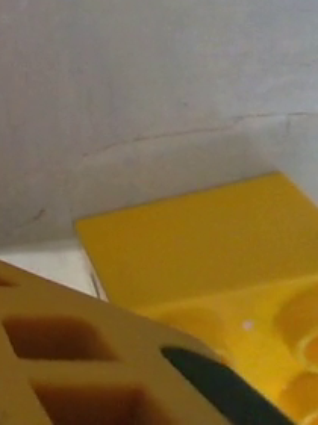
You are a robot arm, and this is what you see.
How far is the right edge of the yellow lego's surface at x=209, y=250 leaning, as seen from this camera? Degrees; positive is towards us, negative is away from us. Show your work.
Normal (right, down, forward): (-0.08, -0.69, -0.72)
Result: 3
